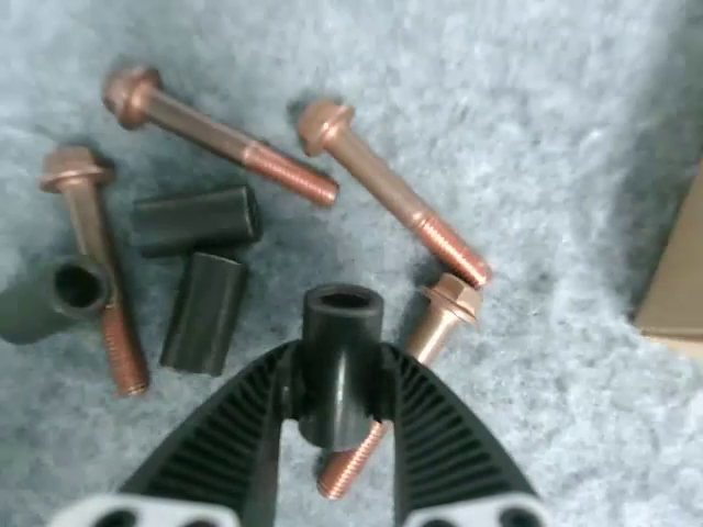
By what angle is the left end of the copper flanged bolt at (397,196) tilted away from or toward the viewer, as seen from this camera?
away by 2 deg

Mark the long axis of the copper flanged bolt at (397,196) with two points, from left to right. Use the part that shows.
(306,108) and (486,281)

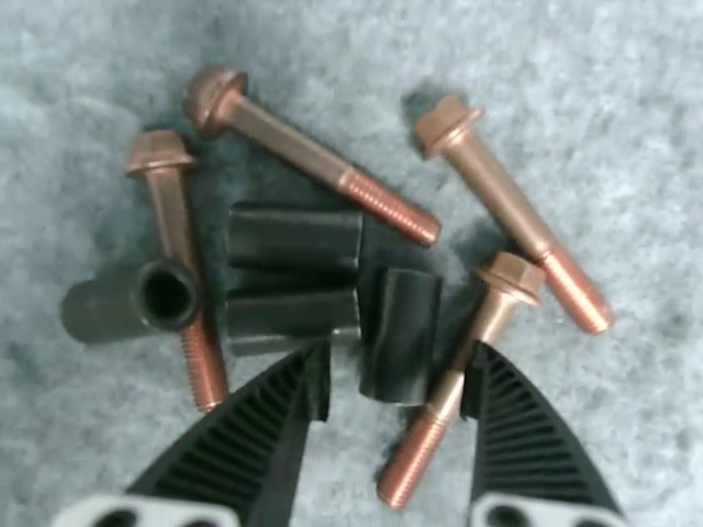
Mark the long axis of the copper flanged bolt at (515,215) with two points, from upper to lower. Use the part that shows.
(431,108) and (606,328)

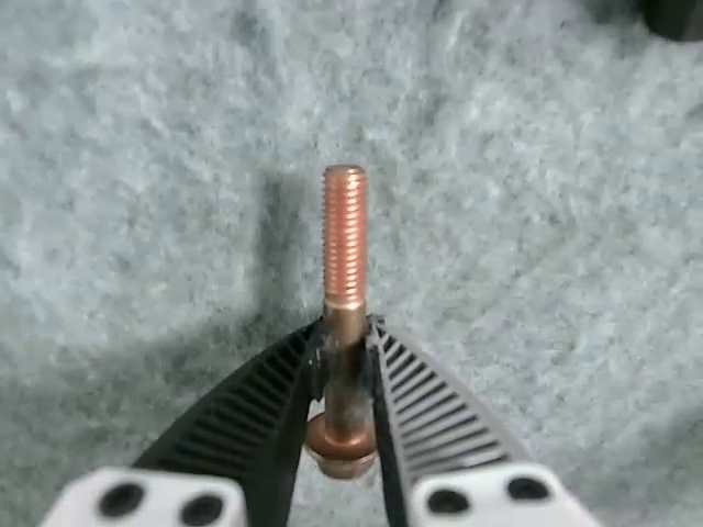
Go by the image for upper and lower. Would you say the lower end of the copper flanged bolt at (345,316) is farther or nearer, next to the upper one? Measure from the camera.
farther

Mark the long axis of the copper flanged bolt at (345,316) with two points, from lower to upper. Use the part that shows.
(346,478) and (344,165)

